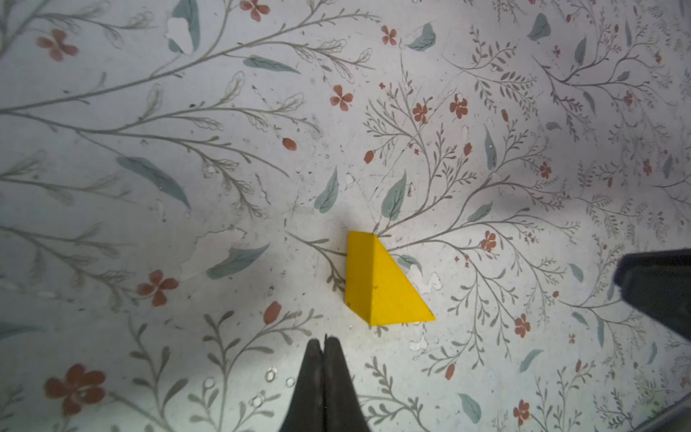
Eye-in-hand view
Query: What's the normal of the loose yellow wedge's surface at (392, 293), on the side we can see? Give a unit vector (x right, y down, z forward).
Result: (0.40, -0.02, -0.92)
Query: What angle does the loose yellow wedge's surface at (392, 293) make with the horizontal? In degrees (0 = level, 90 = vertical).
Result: 1 degree
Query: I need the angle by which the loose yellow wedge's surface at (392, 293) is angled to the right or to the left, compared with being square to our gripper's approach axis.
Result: right by 20 degrees
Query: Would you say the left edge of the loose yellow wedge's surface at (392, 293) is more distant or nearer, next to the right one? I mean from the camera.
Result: nearer
